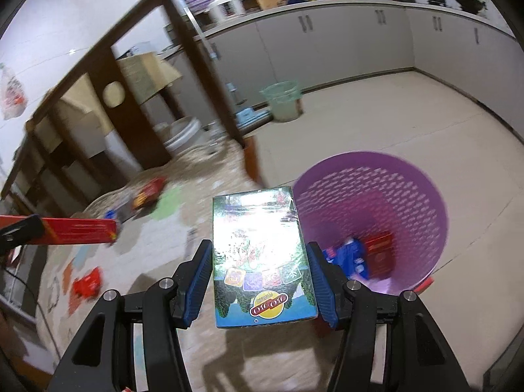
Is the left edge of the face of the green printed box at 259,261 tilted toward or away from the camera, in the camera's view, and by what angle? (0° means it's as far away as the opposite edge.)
5 deg away.

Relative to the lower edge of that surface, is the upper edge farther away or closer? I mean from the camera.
Farther away.

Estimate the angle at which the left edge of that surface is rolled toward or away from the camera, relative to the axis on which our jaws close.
5 deg away.

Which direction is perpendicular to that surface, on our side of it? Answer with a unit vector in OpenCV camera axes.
[-0.07, -0.55, -0.83]

